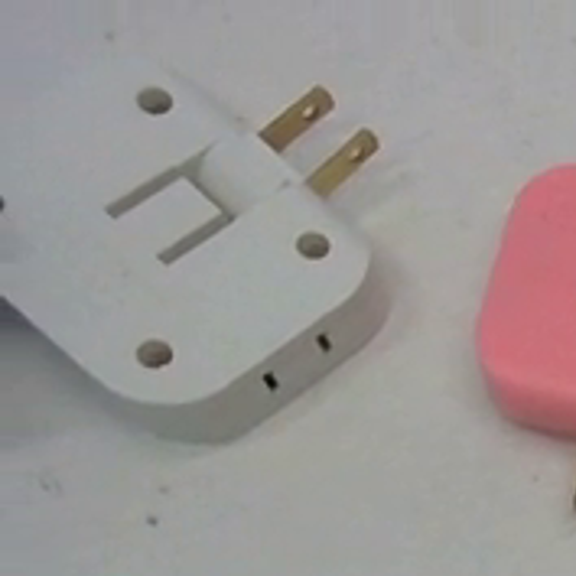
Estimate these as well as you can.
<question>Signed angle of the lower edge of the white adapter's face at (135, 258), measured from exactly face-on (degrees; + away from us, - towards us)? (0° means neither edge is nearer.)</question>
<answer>-34</answer>
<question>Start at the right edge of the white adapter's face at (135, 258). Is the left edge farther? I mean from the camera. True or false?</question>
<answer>True.</answer>
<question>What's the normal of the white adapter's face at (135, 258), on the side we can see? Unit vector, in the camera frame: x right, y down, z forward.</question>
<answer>(-0.21, -0.53, -0.82)</answer>
